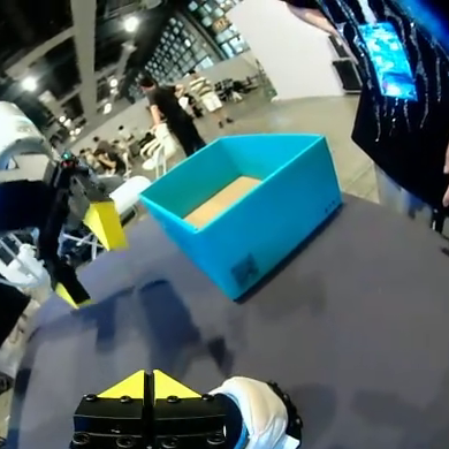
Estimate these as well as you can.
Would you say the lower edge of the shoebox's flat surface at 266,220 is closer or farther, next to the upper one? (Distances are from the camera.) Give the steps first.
Normal (right, down, forward): x=0.51, y=0.26, z=-0.82
Result: Farther
